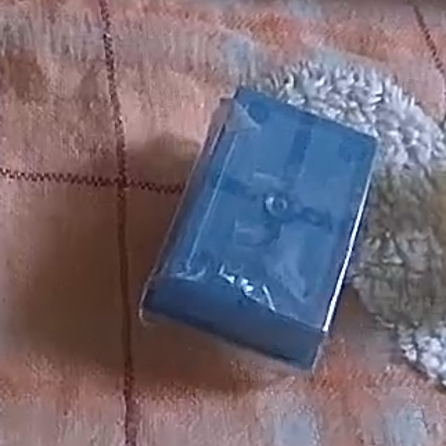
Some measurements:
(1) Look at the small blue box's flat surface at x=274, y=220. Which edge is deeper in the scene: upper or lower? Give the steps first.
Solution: Normal (right, down, forward): x=0.17, y=-0.43, z=-0.89
Result: upper
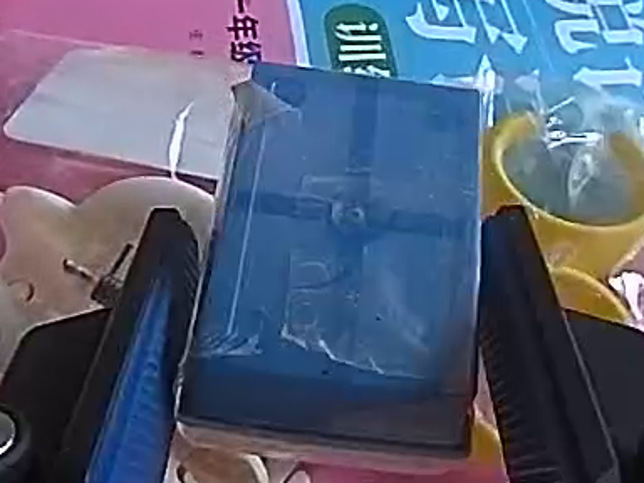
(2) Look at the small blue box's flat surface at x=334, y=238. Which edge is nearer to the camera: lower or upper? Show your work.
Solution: Normal (right, down, forward): x=0.12, y=-0.48, z=-0.87
Result: lower
